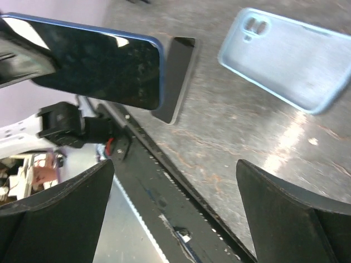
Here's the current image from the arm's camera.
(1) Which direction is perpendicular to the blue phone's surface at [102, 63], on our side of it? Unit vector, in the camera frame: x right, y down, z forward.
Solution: [-0.25, 0.64, -0.72]
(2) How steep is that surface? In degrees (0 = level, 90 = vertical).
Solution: 51°
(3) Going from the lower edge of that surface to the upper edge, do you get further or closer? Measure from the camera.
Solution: closer
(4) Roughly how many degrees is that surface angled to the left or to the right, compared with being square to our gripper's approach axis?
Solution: 15° left
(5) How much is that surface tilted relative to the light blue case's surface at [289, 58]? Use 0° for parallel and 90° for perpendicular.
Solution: 51°
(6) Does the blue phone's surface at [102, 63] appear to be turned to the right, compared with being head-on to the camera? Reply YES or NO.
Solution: NO
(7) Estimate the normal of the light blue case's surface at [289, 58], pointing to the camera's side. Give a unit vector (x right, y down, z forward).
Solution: [-0.74, -0.06, -0.67]
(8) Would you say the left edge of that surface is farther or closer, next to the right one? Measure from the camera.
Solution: farther
